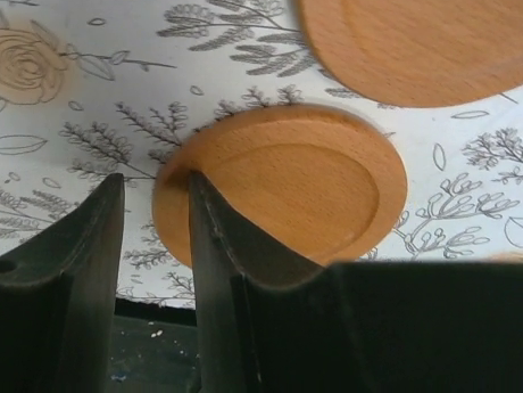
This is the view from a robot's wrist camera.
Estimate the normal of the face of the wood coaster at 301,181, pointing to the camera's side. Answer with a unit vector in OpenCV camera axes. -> [0.15, 0.71, -0.69]
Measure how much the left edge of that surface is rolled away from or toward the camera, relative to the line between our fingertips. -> 1 deg away
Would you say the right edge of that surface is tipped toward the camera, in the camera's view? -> no
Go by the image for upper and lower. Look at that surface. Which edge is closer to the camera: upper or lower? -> upper
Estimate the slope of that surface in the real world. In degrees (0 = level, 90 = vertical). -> 3 deg
